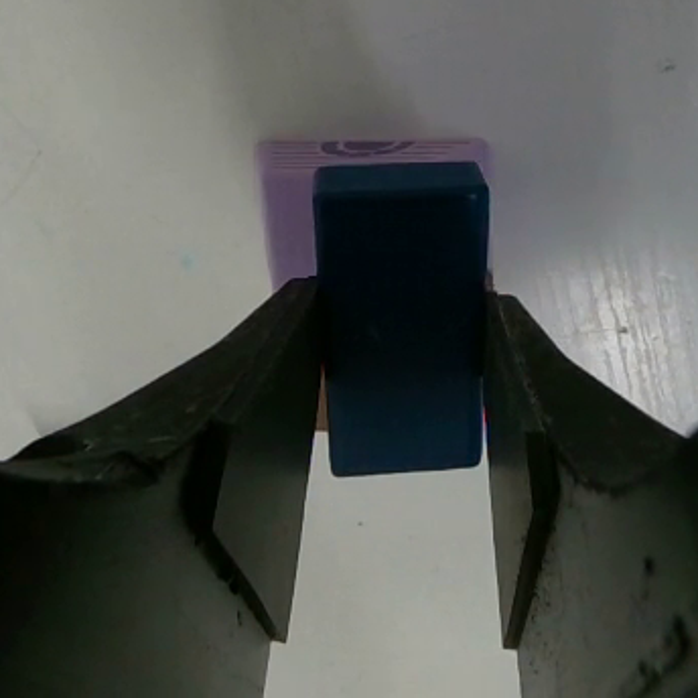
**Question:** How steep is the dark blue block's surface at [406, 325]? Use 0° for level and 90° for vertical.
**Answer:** 10°

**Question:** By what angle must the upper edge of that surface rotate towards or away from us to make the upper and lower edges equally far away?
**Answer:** Turn it 29° away from us

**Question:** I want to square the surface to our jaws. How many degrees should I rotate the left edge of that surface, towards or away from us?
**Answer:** Turn it 2° away from us

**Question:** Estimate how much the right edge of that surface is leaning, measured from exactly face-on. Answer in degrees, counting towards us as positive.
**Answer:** 0

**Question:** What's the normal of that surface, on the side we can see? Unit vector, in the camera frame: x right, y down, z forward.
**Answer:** x=-0.07, y=0.52, z=-0.85

